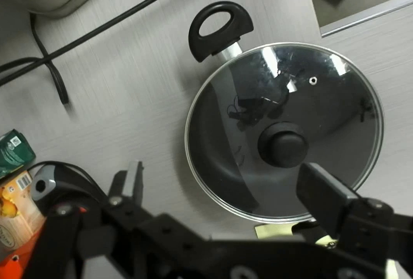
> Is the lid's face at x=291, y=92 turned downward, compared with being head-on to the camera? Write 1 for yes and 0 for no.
1
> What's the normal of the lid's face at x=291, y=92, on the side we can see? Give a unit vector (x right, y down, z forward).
[-0.19, 0.30, -0.94]
